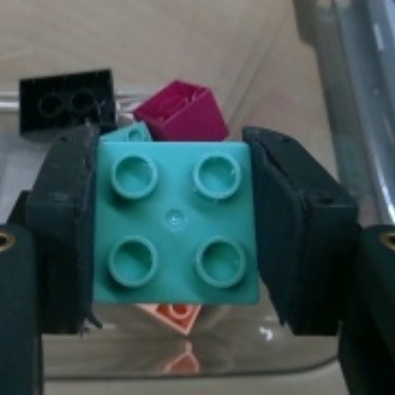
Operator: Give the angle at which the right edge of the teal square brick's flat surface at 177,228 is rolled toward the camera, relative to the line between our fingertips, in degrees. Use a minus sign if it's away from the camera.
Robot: 1
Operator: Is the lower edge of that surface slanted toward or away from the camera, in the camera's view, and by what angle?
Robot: Toward the camera by 4 degrees
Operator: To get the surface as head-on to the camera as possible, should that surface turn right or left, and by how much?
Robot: Turn it left by 5 degrees
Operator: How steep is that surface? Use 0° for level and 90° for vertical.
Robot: 9 degrees
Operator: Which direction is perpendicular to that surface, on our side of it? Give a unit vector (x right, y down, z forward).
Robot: [0.12, -0.13, -0.98]
